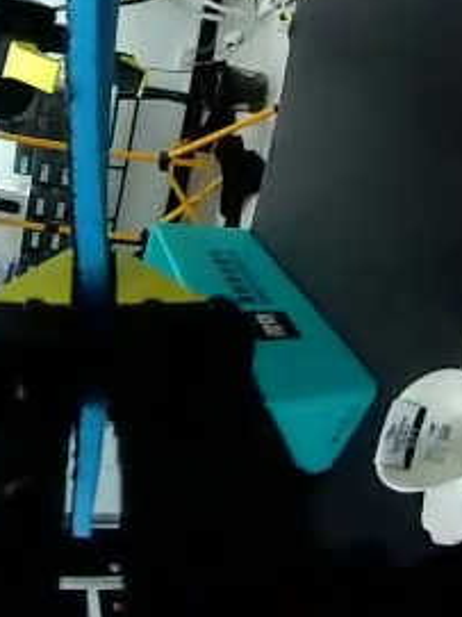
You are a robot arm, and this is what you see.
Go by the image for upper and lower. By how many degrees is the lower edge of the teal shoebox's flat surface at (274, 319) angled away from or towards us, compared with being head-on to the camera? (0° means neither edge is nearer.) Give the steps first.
Normal (right, down, forward): [0.25, -0.83, -0.50]
Result: Towards by 59 degrees
